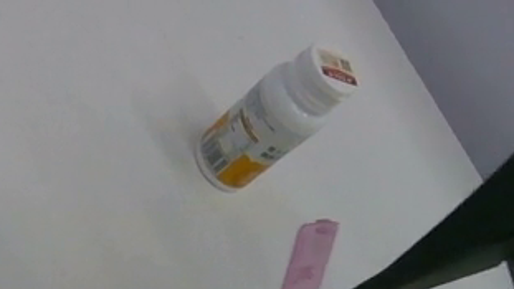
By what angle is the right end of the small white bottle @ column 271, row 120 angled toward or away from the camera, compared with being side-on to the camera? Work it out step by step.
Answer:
Ends: right column 344, row 55; left column 207, row 178
Axis, left to right (right, down, forward): (0.67, -0.57, -0.48)
Result: toward by 27 degrees
